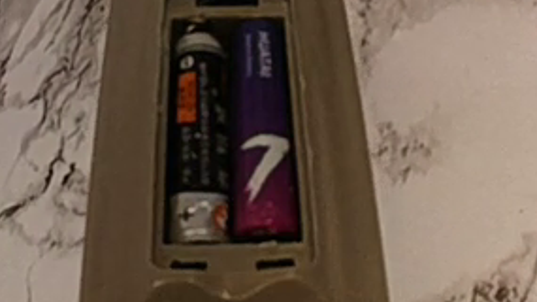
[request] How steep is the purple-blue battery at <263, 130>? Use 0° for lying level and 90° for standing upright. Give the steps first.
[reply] Ends: lower <266, 239>; upper <259, 20>
Axis, upper to lower (right, down, forward): (0.03, 0.88, -0.48)
Up: (-0.29, -0.44, -0.85)
Result: 1 deg.
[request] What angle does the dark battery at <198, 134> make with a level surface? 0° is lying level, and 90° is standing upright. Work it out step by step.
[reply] Ends: upper <197, 25>; lower <199, 242>
Axis, lower to upper (right, down, forward): (-0.07, -0.88, 0.48)
Up: (-0.29, -0.44, -0.85)
Result: 0 deg.
